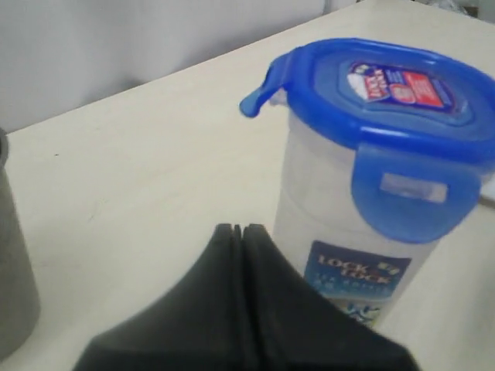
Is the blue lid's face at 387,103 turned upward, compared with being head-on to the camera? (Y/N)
Y
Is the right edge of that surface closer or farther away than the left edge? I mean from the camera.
Farther away.
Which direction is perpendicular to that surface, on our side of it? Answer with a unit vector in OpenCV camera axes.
[0.12, -0.75, -0.65]
